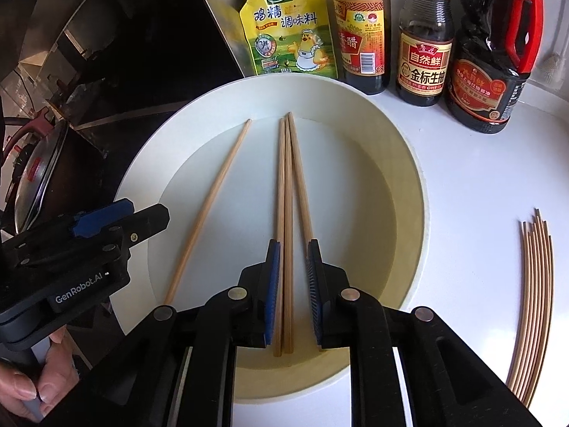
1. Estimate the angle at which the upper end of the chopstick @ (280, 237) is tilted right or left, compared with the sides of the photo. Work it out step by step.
Ends: upper (283, 118); lower (279, 356)
Result: right by 1°
